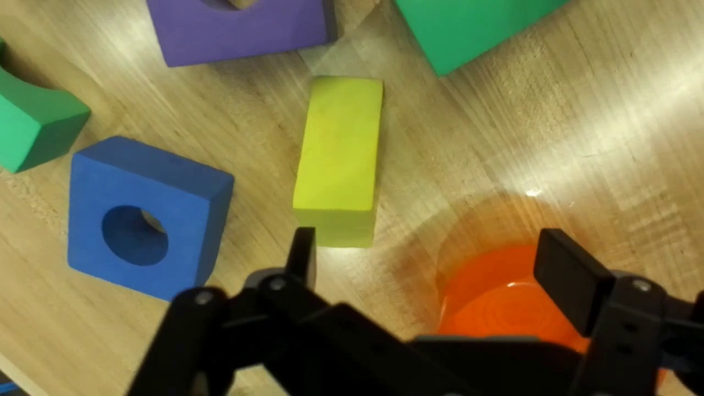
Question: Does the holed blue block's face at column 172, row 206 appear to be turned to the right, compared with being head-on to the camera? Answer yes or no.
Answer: No.

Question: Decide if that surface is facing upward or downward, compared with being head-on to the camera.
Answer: Down.

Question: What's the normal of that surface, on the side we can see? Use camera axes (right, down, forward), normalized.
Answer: [-0.11, 0.37, -0.92]

